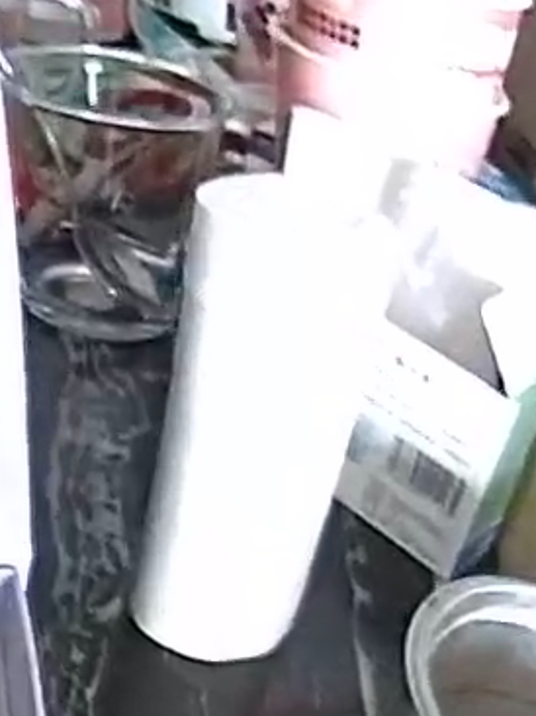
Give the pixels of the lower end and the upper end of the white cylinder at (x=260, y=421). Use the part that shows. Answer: (x=192, y=658) and (x=313, y=183)
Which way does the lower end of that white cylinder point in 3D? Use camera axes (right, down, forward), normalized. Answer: (-0.25, 0.86, 0.44)
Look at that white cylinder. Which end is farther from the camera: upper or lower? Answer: Lower
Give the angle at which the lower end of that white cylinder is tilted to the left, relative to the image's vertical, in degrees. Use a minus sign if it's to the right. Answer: 14
